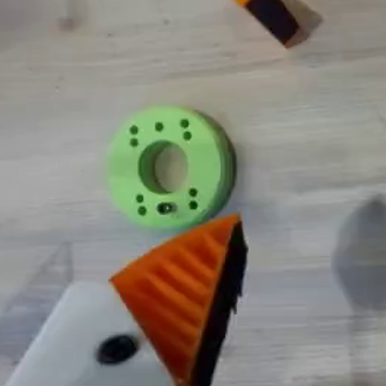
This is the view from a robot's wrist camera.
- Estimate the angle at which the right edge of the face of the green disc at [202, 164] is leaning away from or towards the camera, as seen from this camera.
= towards the camera by 25°
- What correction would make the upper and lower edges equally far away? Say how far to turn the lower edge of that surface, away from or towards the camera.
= turn it away from the camera by 4°
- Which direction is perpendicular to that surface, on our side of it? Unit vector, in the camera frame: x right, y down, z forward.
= x=-0.43, y=-0.01, z=-0.90
